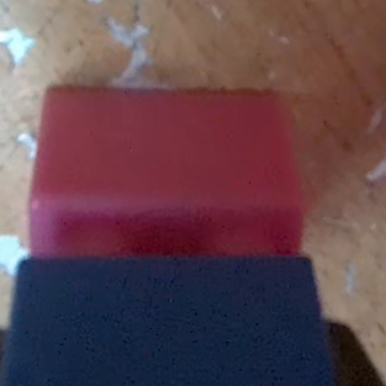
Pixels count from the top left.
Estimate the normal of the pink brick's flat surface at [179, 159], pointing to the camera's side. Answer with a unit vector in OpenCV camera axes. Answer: (0.08, -0.66, -0.74)
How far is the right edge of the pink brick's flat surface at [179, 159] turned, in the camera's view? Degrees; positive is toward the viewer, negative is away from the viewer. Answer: -5
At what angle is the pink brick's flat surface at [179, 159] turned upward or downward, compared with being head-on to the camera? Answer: upward by 44 deg
